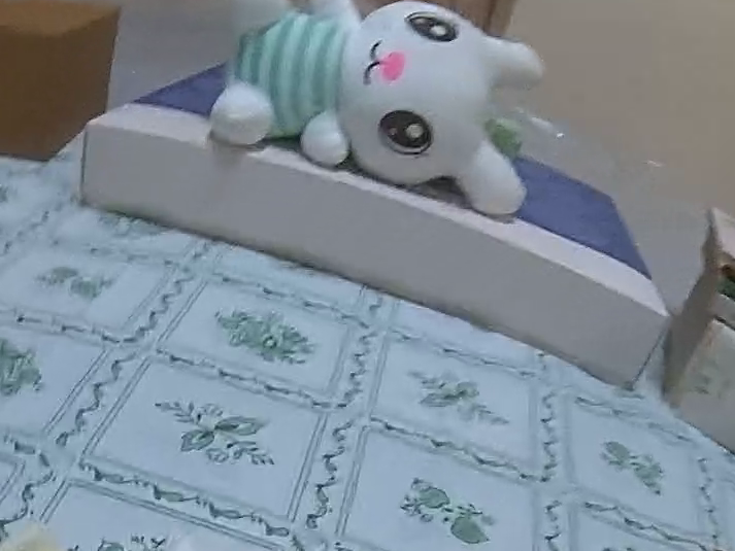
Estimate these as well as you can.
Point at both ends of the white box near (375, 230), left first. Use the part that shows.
(78, 160) and (658, 344)
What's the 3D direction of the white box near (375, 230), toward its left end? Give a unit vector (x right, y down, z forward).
[-0.95, -0.30, 0.02]
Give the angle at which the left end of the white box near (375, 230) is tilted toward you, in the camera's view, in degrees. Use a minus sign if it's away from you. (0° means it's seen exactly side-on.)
-2
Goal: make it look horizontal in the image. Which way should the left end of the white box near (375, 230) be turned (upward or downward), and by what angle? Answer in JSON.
{"turn": "down", "degrees": 18}
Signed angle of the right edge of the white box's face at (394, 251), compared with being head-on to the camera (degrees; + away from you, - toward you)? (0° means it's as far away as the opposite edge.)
-4
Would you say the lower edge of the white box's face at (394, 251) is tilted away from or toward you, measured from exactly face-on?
Away
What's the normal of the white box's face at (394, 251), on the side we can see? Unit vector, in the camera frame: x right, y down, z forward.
[-0.11, 0.24, -0.97]
